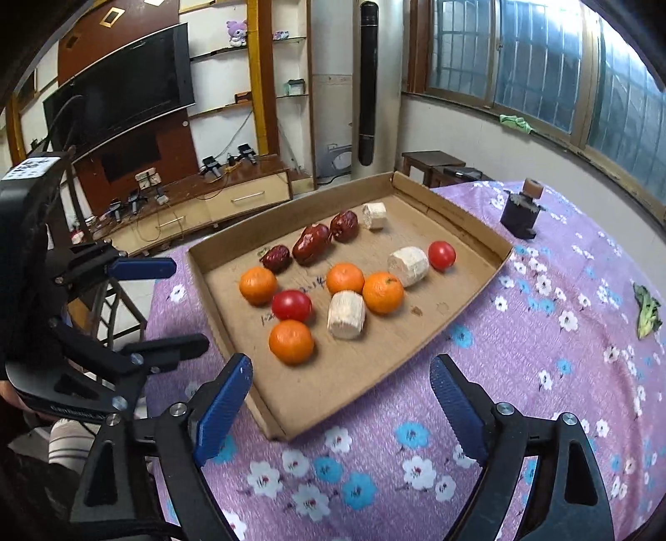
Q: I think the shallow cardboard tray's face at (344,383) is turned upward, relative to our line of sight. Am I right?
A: yes
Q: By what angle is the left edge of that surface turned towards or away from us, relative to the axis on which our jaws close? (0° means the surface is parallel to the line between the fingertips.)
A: 1 degree towards us
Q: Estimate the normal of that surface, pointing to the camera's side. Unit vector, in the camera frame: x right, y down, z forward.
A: (0.00, -0.70, -0.71)
